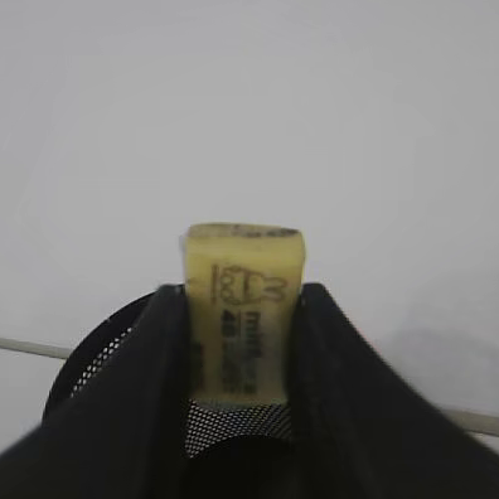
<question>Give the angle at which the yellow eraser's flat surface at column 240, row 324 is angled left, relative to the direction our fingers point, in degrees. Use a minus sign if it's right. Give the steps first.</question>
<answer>Normal (right, down, forward): (0.02, 0.40, -0.92)
Fingers: (-0.04, -0.52, 0.85)
Result: 1</answer>
